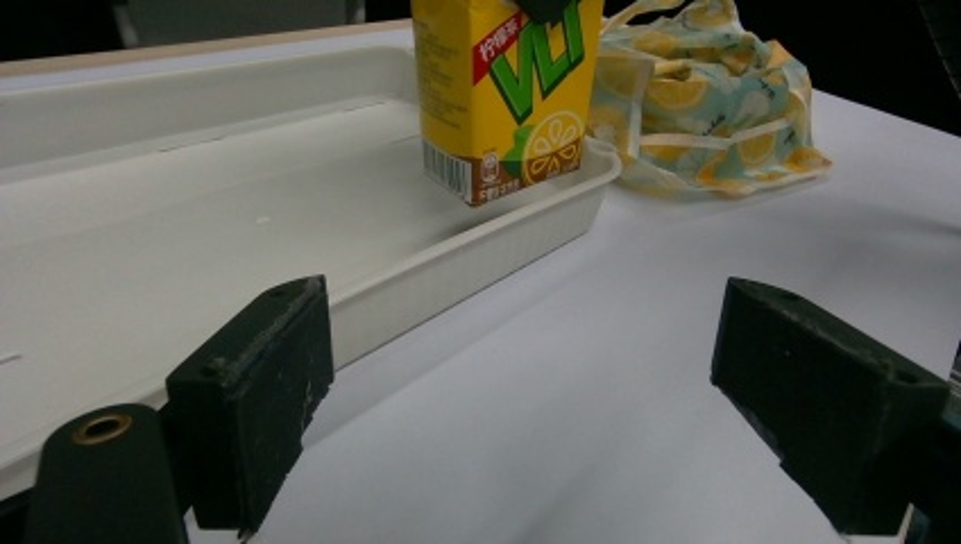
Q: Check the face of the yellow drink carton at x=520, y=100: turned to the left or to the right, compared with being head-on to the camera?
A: Right
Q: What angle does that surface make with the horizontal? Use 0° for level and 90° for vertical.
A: 81 deg
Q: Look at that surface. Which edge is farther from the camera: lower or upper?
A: Lower
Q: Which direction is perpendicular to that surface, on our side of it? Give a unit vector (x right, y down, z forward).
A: x=0.53, y=0.49, z=-0.69
